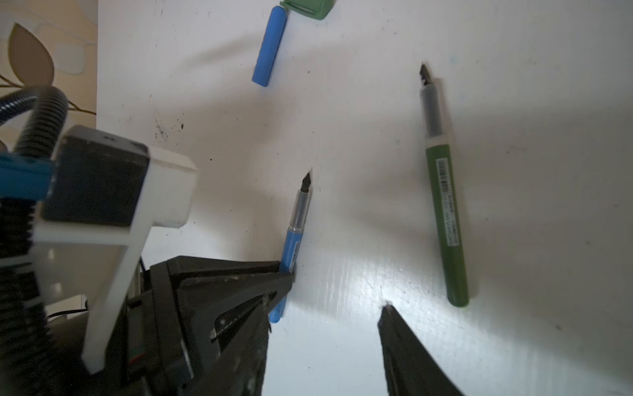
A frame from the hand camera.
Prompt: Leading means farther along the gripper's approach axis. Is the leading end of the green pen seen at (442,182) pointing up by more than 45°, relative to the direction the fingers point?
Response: yes

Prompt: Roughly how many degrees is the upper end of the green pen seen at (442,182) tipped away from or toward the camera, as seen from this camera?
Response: 4° away

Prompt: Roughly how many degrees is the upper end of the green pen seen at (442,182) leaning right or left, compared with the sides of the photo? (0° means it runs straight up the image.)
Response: 8° left

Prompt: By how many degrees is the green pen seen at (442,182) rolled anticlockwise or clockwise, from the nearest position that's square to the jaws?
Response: 7° anticlockwise

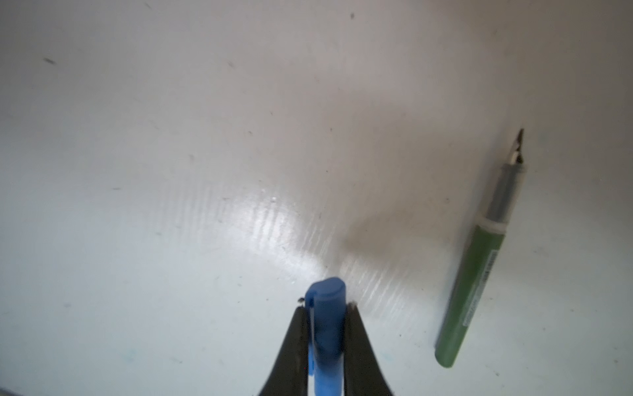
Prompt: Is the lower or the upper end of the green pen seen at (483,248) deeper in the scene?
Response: lower

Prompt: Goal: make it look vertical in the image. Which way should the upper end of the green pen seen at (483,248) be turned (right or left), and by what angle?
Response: turn it 19° left

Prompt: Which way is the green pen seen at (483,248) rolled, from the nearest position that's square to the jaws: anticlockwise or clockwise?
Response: clockwise

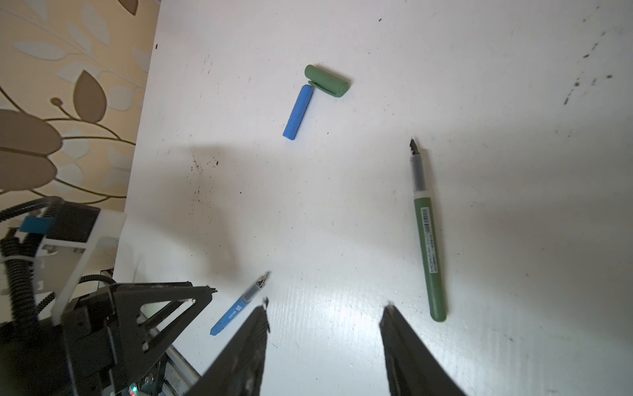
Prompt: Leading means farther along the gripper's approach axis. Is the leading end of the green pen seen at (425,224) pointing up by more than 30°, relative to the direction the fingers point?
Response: yes

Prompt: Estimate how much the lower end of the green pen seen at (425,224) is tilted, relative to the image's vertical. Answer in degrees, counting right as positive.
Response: 8

